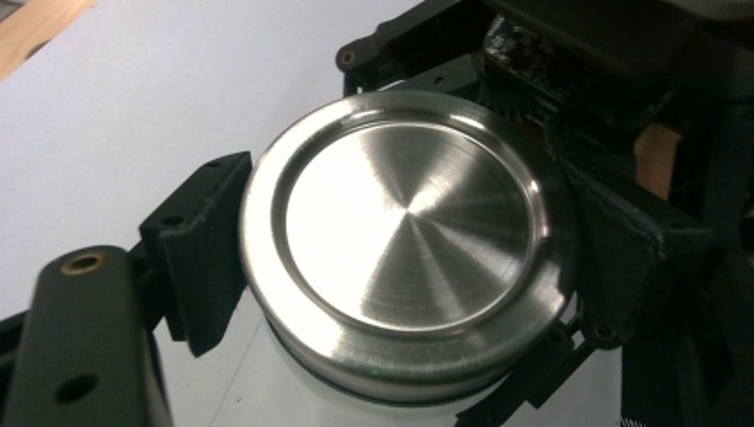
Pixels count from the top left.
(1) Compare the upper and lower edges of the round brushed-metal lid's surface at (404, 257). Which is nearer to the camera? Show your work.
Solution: Normal (right, down, forward): [0.01, -0.46, -0.89]
Result: Lower
